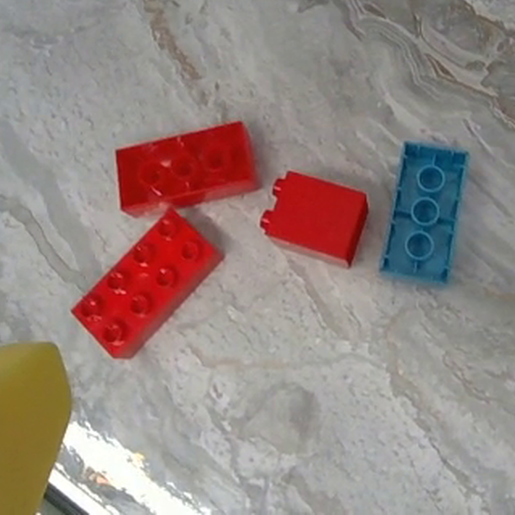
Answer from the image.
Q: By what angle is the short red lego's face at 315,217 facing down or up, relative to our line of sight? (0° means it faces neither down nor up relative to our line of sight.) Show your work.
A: Normal (right, down, forward): [-0.21, -0.14, -0.97]
Result: 12 deg up.
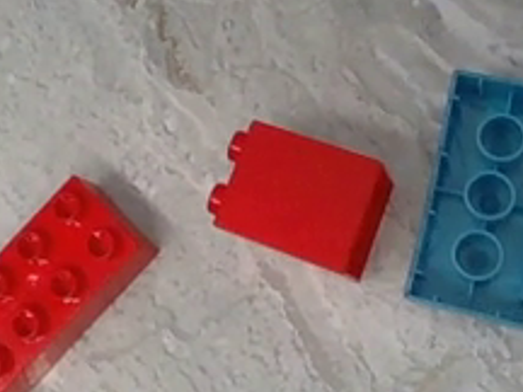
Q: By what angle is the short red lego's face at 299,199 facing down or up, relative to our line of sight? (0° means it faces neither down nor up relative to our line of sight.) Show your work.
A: Normal (right, down, forward): [-0.22, -0.15, -0.96]
Result: 9 deg up.
